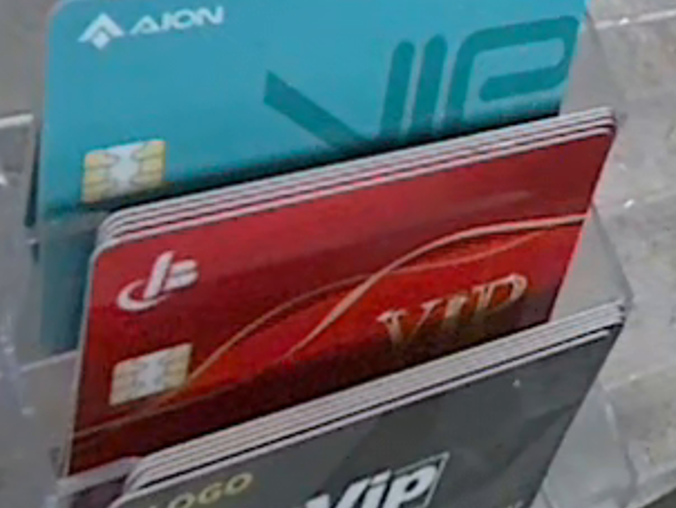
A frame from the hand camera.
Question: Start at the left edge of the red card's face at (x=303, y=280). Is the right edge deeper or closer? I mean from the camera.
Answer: Deeper.

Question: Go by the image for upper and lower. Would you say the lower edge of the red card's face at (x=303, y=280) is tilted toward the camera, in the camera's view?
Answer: No.

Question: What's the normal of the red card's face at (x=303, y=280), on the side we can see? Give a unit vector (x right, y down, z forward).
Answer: x=0.46, y=0.59, z=-0.66

